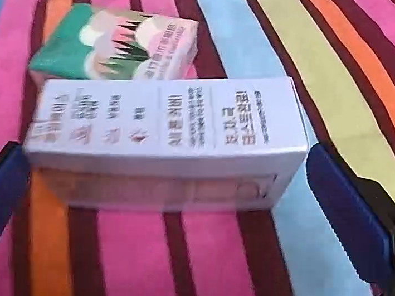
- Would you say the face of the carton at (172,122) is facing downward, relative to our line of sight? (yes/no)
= no
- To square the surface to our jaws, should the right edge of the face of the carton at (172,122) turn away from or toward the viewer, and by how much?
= turn it 1° away from the viewer
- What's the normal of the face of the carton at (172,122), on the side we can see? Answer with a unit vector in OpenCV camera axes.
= x=0.05, y=-0.47, z=-0.88
